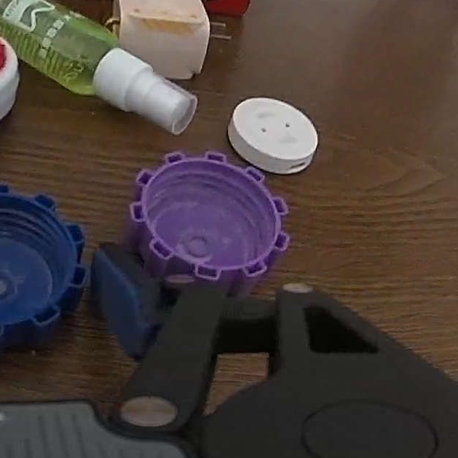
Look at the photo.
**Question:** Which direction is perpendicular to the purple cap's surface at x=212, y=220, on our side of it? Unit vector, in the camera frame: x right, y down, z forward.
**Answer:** (0.23, -0.61, -0.76)

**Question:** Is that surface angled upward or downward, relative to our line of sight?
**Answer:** Upward.

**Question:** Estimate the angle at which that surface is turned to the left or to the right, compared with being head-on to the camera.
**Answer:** 15 deg to the right.

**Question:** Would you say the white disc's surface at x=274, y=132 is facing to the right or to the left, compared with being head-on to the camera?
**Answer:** To the right.

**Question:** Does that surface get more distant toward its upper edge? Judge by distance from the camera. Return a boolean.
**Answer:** True

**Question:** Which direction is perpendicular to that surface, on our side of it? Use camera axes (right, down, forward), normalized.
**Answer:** (0.28, -0.61, -0.74)

